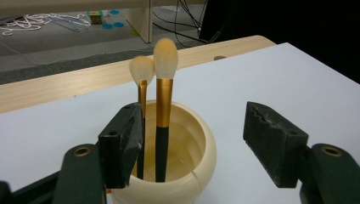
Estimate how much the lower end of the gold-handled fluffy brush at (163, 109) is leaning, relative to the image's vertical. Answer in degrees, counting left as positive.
3
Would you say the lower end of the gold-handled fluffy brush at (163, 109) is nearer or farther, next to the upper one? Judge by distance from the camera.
farther
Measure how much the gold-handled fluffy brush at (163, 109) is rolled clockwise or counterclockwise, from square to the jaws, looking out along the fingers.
clockwise by 3°
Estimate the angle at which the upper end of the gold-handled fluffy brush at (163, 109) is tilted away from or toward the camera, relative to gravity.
away from the camera by 36°
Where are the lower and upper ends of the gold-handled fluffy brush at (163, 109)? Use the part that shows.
(160, 181) and (166, 38)
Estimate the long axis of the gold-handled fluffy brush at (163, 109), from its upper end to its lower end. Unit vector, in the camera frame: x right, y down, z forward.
(-0.06, 0.98, 0.17)
